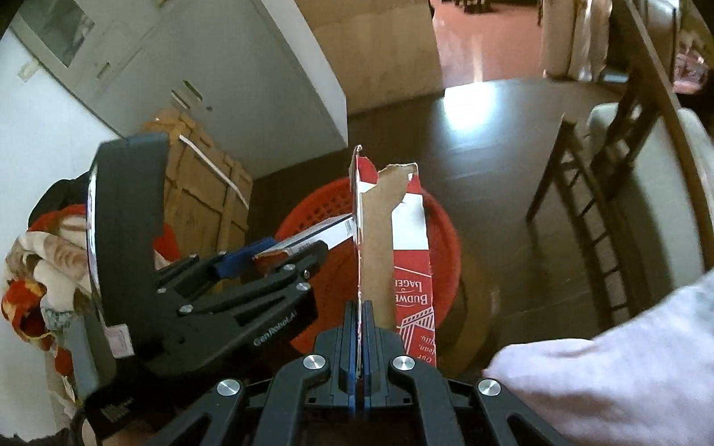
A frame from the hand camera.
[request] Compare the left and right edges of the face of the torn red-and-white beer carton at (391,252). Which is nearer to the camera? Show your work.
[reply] Normal (right, down, forward): (0.11, -0.40, -0.91)
Result: left
